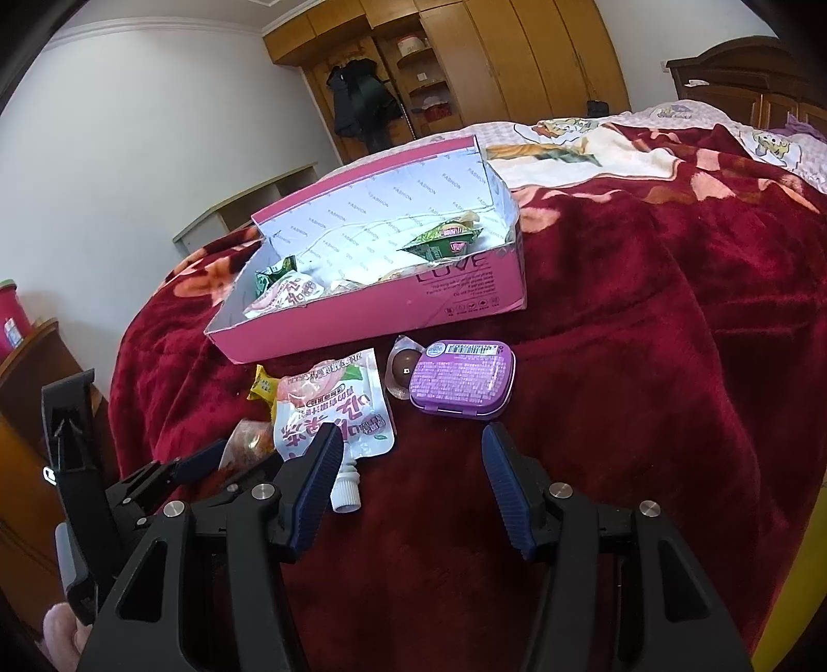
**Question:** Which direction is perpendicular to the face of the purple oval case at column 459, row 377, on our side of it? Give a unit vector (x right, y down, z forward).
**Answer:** [-0.36, -0.67, -0.65]

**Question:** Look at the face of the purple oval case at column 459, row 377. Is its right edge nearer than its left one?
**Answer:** Yes.

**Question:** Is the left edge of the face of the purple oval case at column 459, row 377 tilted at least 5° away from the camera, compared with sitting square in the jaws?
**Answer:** Yes.

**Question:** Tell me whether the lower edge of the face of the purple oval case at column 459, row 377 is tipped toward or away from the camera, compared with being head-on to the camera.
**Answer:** Toward.

